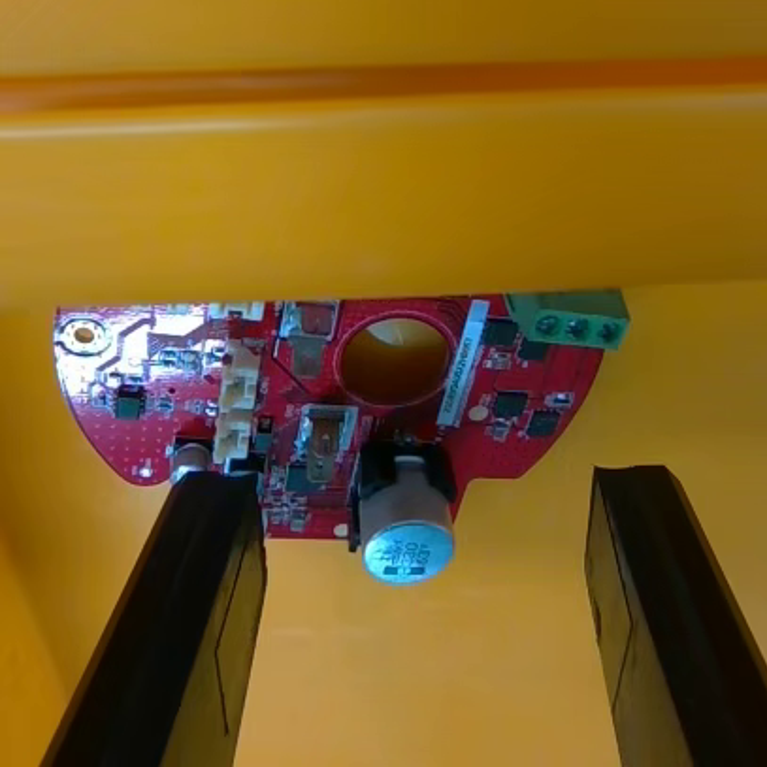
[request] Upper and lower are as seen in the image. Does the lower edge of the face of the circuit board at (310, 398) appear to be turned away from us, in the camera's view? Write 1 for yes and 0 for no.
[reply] 1
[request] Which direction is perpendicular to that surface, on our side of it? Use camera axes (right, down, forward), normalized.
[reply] (0.10, 0.68, -0.73)
